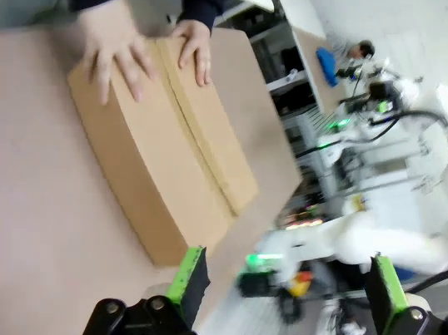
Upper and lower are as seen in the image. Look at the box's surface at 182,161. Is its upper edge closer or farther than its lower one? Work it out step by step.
Normal (right, down, forward): (0.78, -0.25, -0.58)
Result: farther
